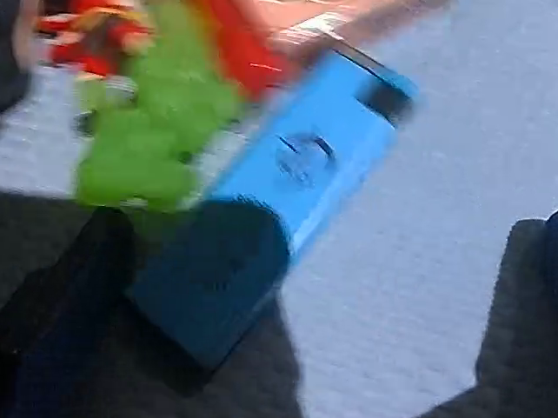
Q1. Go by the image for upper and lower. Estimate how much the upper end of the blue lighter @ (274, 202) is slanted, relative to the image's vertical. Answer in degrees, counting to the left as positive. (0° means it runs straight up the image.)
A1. -38

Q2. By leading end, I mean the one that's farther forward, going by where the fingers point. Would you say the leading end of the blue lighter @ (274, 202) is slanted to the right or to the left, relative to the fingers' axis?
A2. Right.

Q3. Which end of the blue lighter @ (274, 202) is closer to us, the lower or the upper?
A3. Lower.

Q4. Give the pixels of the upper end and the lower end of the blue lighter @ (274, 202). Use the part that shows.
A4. (382, 61) and (165, 340)

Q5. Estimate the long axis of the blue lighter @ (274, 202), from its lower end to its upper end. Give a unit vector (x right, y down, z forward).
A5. (0.60, -0.78, 0.18)

